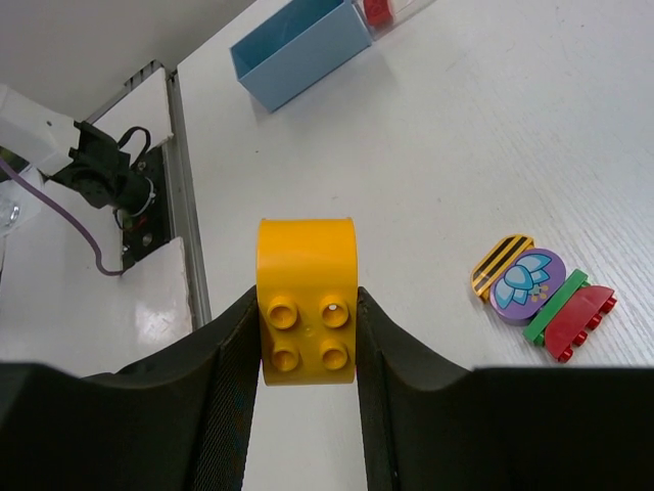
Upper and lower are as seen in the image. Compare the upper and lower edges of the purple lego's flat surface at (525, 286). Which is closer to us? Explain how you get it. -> Normal (right, down, forward): [-0.47, -0.32, -0.82]
Result: The lower edge
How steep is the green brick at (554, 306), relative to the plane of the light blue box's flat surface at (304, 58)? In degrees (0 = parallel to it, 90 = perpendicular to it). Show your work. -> Ends: lower (526, 338); upper (582, 272)
Axis, upper to lower (right, down, forward): [-0.62, 0.78, 0.05]
Other normal: [0.28, 0.84, -0.47]
Result: 27°
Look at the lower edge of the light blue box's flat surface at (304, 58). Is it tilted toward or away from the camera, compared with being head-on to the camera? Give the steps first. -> Normal (right, down, forward): [0.28, 0.84, -0.47]
Result: Away from the camera
